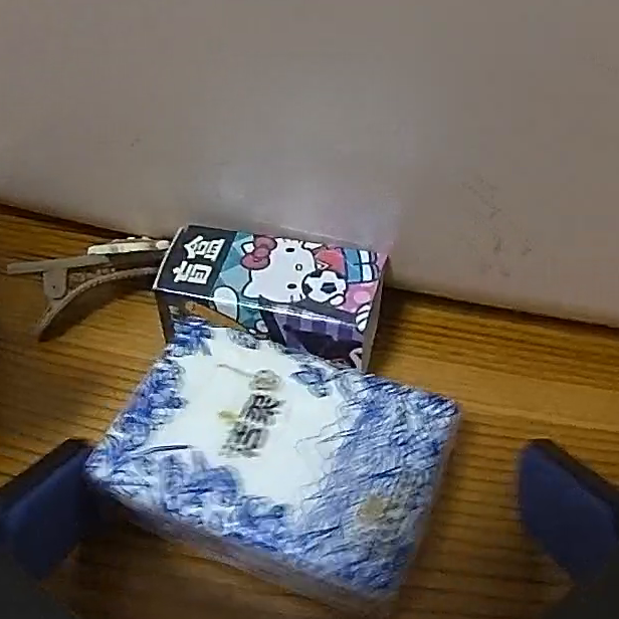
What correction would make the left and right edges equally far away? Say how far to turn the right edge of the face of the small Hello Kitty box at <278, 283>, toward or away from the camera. Turn it 4 deg away from the camera
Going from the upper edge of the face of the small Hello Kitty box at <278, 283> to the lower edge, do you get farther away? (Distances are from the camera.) No
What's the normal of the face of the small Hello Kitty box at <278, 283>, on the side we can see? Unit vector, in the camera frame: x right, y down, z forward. [-0.02, -0.65, -0.76]
